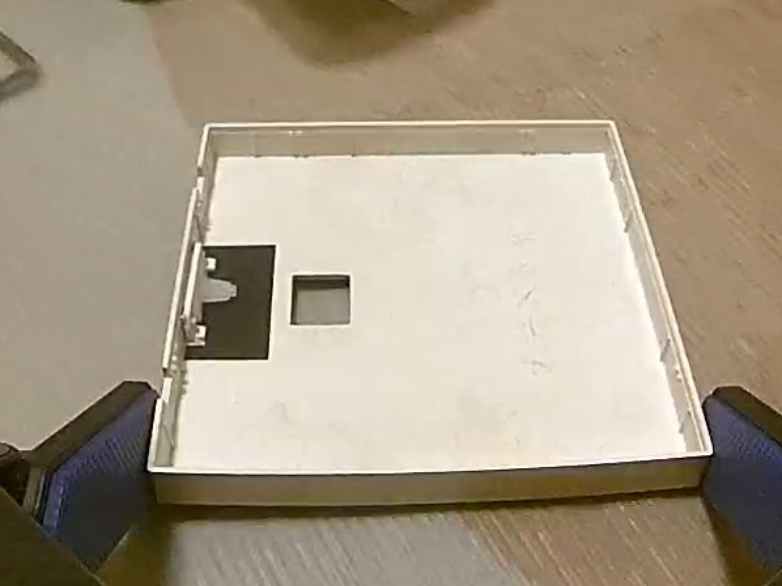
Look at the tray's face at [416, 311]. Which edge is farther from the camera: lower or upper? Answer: Upper
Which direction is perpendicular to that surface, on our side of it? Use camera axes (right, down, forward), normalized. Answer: (-0.02, -0.64, -0.76)
